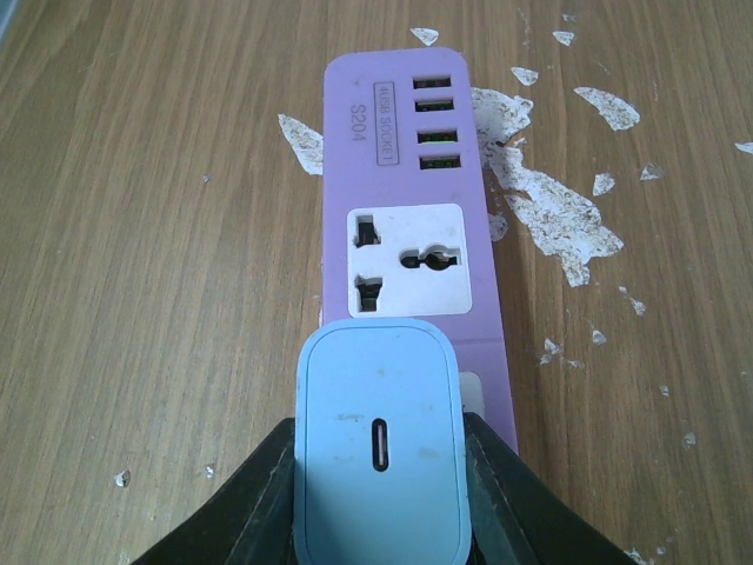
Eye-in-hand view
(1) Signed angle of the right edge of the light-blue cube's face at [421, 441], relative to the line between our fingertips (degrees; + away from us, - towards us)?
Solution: 1
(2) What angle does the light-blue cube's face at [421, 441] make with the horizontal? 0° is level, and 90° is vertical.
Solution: 4°
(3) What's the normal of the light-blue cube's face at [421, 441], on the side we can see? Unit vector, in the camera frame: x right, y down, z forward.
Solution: [0.00, -0.32, -0.95]
